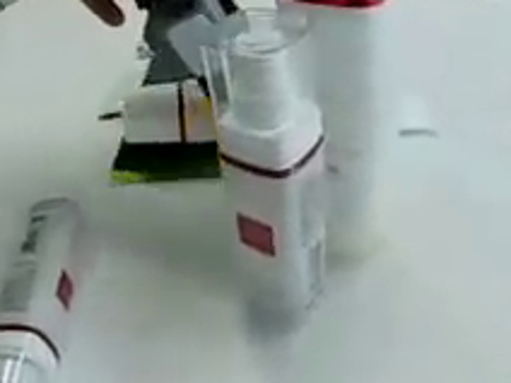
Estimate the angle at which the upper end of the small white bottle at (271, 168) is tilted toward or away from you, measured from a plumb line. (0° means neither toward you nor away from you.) away by 5 deg
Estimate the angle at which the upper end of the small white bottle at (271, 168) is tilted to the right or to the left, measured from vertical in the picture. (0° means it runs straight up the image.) left by 3 deg
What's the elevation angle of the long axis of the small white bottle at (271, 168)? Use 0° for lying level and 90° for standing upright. 84 deg
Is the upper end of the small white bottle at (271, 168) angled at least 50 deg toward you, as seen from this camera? no
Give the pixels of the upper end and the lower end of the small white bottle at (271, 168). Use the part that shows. (257, 12) and (276, 324)
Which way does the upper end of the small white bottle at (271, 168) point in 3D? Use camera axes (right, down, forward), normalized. (-0.06, -0.81, -0.58)
